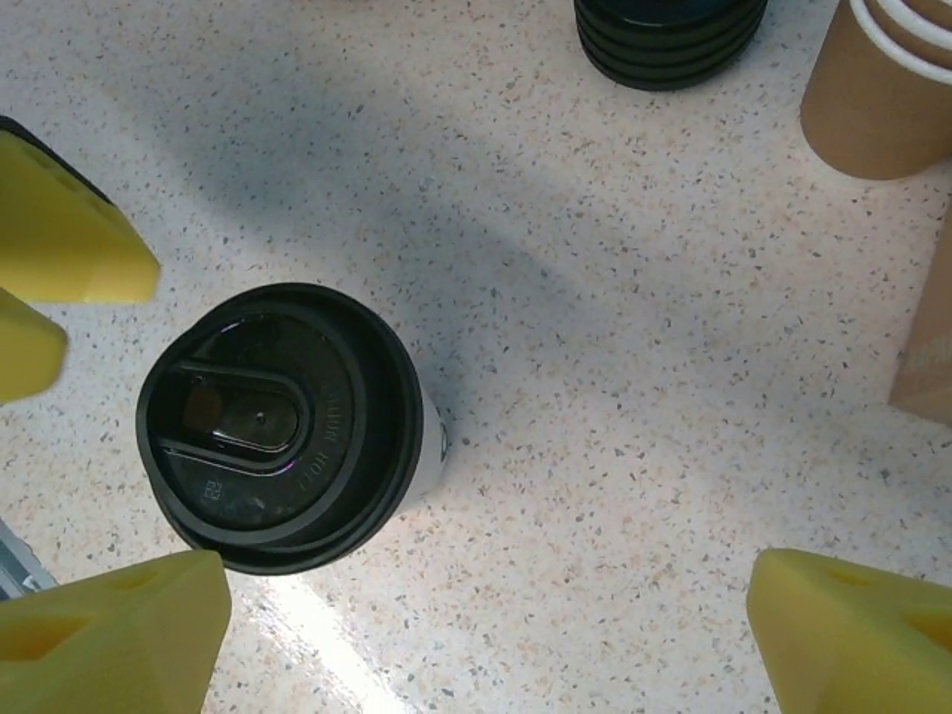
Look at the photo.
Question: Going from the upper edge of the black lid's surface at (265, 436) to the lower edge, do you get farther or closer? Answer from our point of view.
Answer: Closer

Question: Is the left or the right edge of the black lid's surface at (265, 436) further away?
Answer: The left edge

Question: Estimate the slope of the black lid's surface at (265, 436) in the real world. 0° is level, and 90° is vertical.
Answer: 2 deg

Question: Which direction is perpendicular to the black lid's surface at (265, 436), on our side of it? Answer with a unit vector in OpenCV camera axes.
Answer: x=-0.20, y=-0.24, z=-0.95

